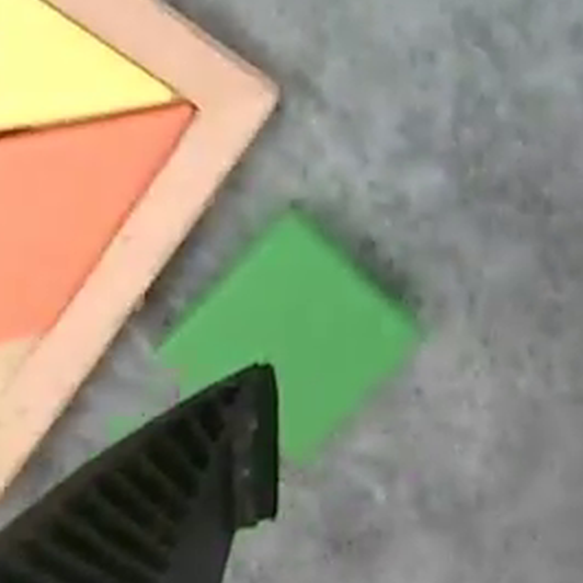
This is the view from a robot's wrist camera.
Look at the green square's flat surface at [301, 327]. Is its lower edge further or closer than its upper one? further
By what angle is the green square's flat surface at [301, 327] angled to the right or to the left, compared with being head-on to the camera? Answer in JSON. {"direction": "right", "degrees": 5}
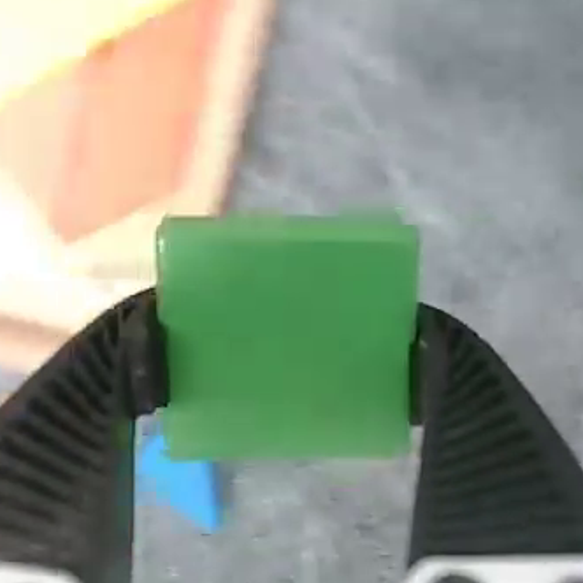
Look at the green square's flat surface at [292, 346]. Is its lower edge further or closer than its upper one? further
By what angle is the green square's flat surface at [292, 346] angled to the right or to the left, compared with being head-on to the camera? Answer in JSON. {"direction": "left", "degrees": 2}
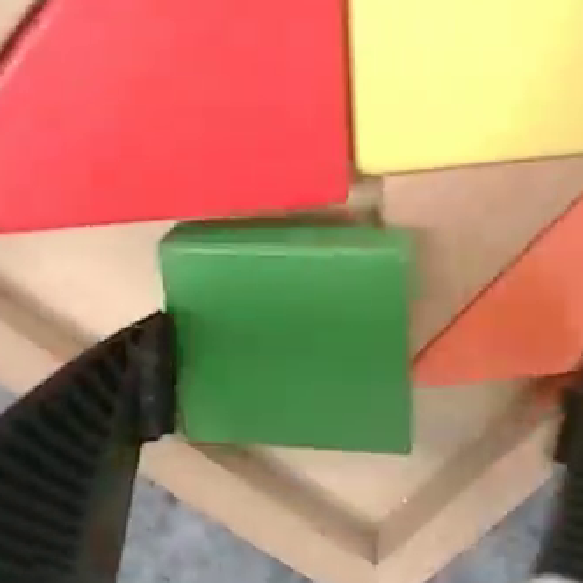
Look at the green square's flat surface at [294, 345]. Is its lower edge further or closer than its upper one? further
